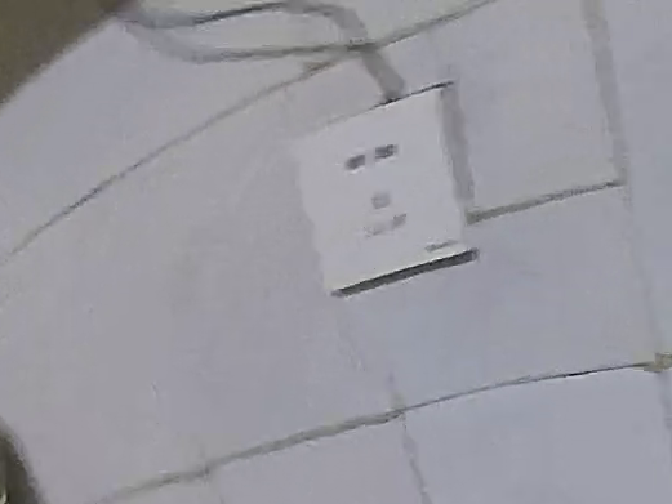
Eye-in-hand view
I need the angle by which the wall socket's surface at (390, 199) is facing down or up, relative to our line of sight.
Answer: 9° down
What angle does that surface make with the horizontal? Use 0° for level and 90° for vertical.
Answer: 89°
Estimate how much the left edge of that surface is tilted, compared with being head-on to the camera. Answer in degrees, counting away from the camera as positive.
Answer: 31
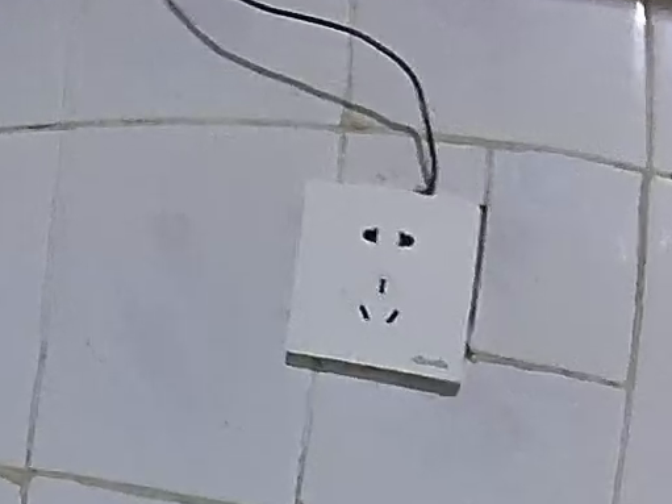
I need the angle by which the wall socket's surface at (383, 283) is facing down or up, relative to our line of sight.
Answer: 14° up
